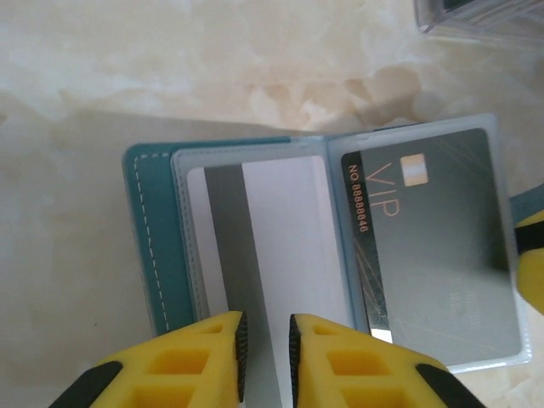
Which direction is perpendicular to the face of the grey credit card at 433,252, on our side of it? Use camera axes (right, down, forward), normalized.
[-0.03, 0.05, -1.00]

